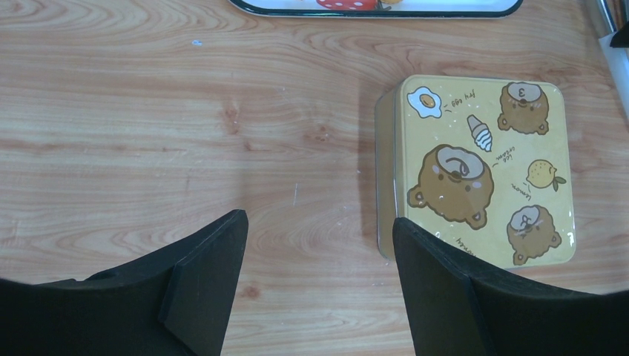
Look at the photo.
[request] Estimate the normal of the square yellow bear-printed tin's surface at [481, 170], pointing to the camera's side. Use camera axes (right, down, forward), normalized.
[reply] [0.19, -0.07, -0.98]
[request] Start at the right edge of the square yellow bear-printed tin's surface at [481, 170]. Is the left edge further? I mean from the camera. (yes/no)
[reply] No.
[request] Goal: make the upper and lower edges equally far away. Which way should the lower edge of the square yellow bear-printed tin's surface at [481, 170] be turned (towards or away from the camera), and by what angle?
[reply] Turn it away from the camera by 7 deg.
